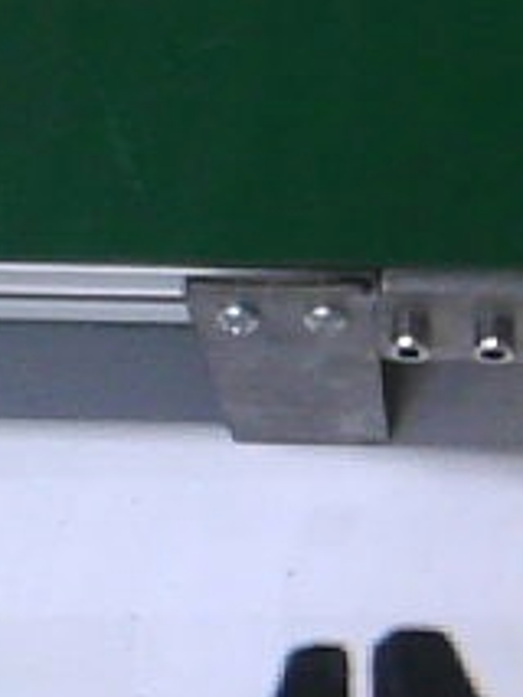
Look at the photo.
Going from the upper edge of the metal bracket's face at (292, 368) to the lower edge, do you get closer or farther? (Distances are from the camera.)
farther
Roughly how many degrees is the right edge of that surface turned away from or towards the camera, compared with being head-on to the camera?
towards by 7 degrees
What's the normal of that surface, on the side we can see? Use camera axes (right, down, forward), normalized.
x=-0.06, y=0.90, z=-0.43
